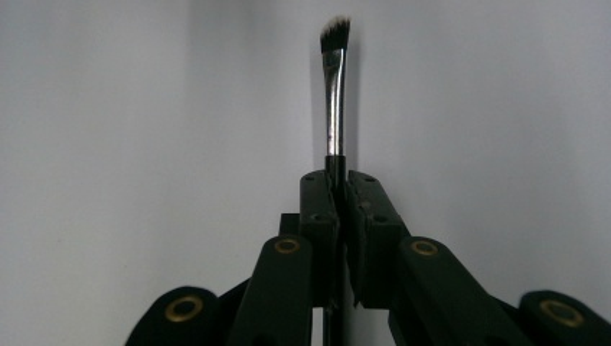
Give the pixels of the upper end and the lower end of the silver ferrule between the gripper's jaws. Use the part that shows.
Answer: (334, 49) and (334, 155)
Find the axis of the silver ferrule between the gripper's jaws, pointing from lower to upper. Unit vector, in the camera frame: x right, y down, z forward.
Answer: (0.00, -1.00, 0.02)
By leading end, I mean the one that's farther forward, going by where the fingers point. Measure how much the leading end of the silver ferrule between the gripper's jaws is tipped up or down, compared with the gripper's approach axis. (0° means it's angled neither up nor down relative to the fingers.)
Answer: 71° up
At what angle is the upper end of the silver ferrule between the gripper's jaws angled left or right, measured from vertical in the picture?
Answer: 0°
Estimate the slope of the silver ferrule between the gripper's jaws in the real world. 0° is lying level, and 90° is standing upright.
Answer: 12°
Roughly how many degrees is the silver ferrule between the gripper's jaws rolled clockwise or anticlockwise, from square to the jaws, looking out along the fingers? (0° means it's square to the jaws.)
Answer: 0°
